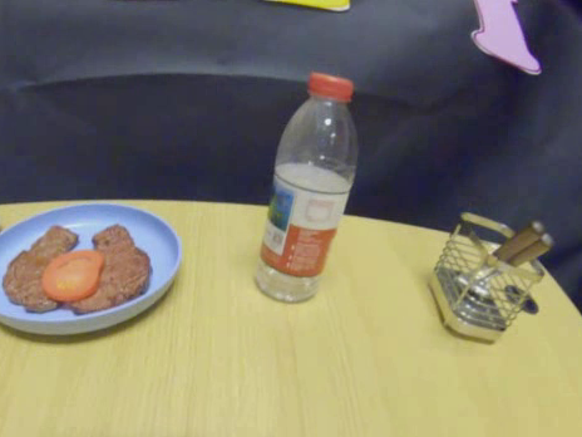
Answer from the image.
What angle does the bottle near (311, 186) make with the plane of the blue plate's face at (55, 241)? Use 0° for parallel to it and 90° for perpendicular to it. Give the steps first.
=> Ends: upper (330, 75); lower (282, 300)
Axis, lower to upper (right, down, forward): x=0.21, y=-0.92, z=-0.34
Other normal: x=0.20, y=-0.85, z=-0.50
Result: 80°
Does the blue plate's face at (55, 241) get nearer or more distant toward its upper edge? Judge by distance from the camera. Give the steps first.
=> Normal (right, down, forward): x=0.20, y=-0.85, z=-0.50
Result: more distant
